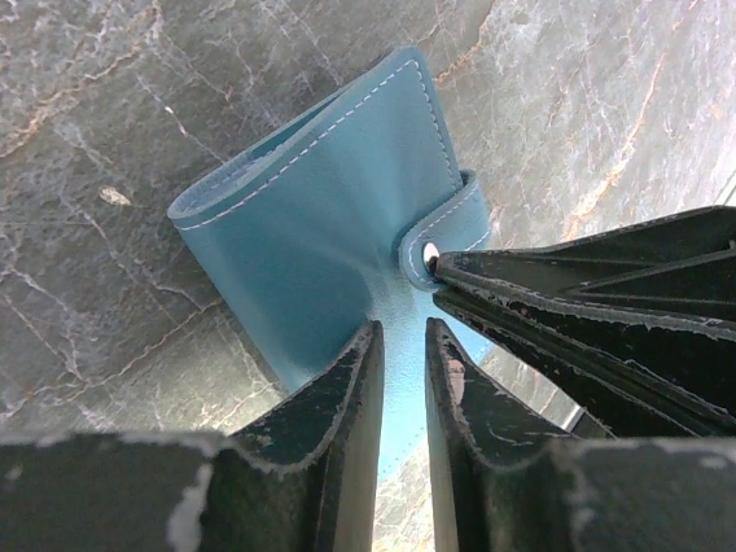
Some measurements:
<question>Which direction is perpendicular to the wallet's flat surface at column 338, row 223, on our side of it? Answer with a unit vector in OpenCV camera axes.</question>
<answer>(0.62, 0.29, -0.73)</answer>
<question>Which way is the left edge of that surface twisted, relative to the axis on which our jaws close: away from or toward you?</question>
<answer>toward</answer>
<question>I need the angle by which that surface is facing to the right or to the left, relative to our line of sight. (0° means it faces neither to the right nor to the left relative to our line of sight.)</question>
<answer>right by 36 degrees</answer>
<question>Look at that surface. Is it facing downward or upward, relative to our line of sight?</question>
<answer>down</answer>
